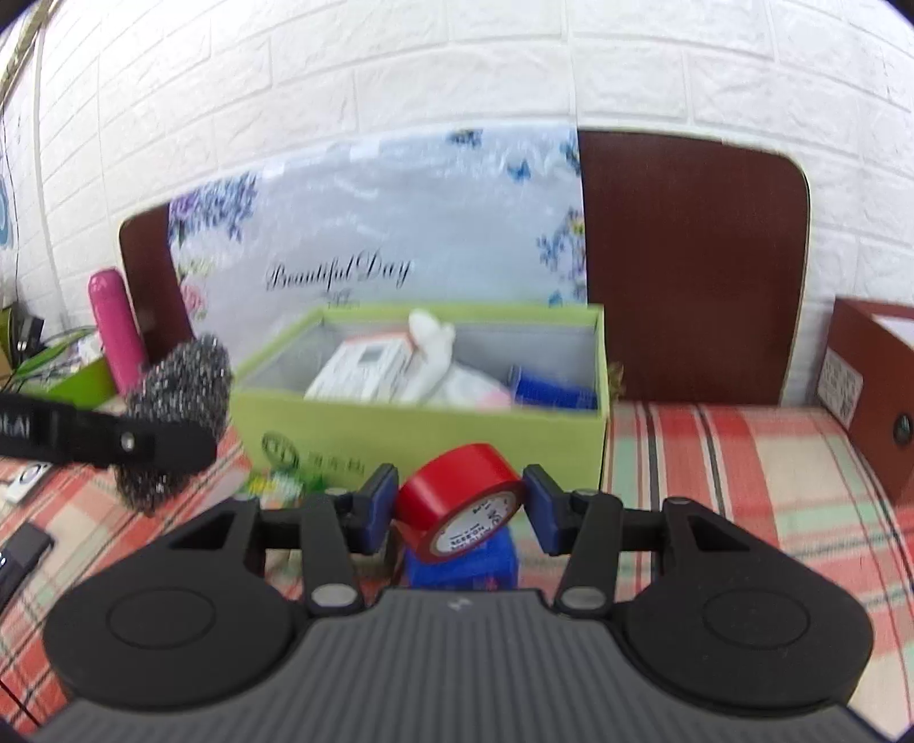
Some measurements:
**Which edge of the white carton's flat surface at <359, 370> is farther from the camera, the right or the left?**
the left edge

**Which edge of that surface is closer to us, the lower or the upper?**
the lower edge

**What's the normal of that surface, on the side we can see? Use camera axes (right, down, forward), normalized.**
x=-0.21, y=-0.80, z=-0.56

